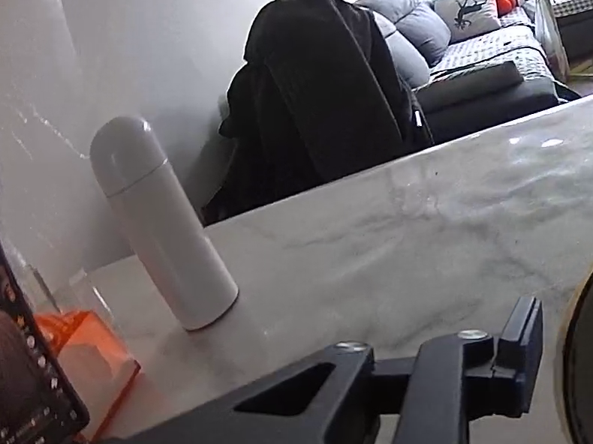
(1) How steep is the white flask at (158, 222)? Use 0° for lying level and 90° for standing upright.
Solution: 88°.
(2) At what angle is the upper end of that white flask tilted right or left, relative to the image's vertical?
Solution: Left by 28°.
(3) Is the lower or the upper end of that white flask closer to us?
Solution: Upper.
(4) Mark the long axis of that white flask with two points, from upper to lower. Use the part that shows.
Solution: (110, 120) and (216, 319)
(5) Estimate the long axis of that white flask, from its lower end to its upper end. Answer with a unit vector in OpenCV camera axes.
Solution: (-0.44, -0.84, -0.32)
